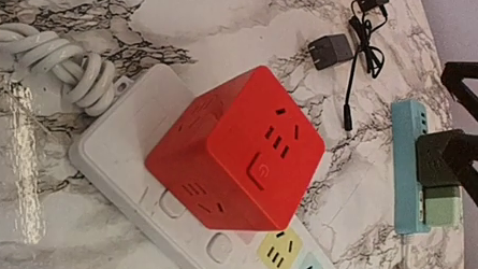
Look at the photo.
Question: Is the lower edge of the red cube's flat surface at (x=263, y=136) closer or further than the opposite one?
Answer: Closer

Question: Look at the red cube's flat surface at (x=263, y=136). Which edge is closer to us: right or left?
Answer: Left

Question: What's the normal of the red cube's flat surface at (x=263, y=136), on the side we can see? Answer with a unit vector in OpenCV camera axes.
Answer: (0.62, -0.20, -0.76)

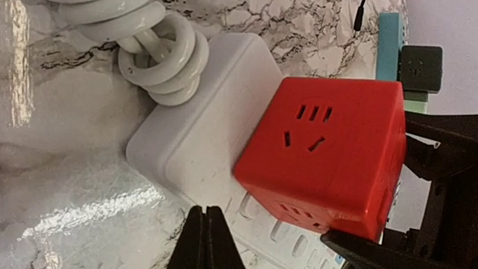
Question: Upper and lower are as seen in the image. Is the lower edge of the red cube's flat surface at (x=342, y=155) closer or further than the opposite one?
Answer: Closer

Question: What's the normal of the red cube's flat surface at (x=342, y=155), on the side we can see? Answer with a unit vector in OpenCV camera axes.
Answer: (-0.43, -0.53, -0.73)

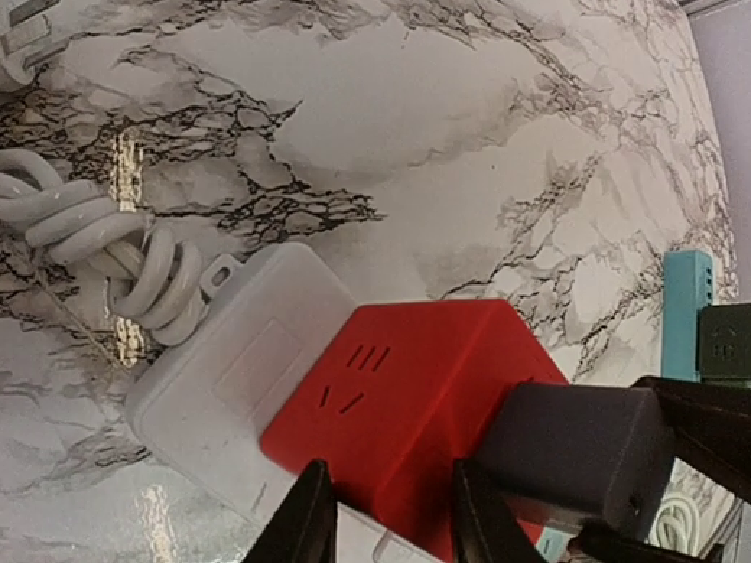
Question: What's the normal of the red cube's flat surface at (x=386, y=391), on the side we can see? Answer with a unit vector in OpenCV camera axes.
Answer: (-0.60, -0.69, -0.40)

